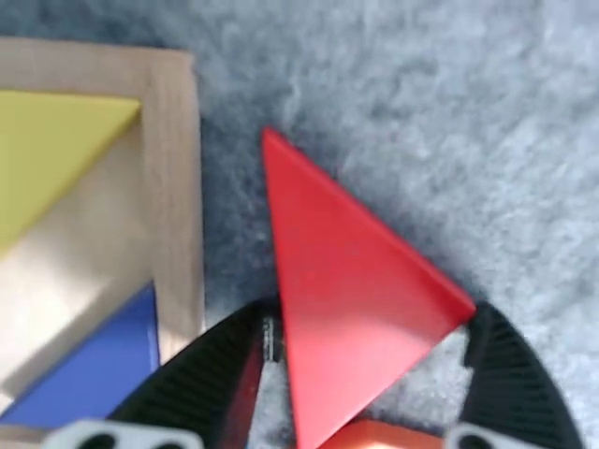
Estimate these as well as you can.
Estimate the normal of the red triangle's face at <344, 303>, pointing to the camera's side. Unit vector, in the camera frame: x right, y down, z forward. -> x=-0.07, y=0.32, z=-0.95
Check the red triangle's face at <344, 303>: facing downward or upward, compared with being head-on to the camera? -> Downward
